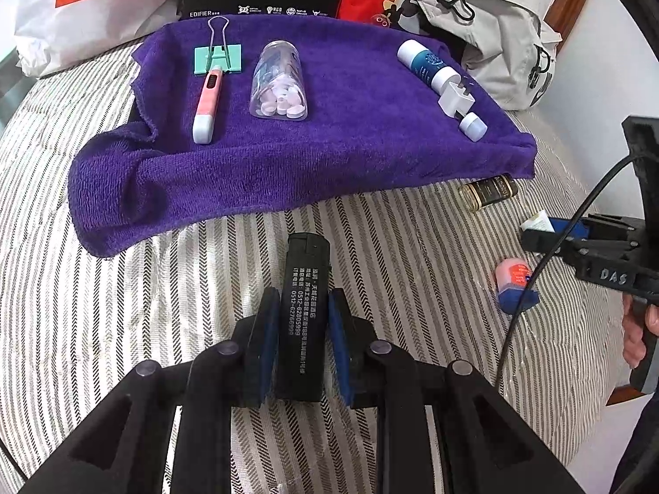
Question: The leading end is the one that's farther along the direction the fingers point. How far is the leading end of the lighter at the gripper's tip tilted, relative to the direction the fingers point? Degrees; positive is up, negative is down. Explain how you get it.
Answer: Ends: upper (311, 232); lower (296, 401)
Axis, lower to upper (right, down, forward): x=0.05, y=-0.95, z=0.32
Fingers: x=-0.11, y=-0.33, z=0.94
Result: 52

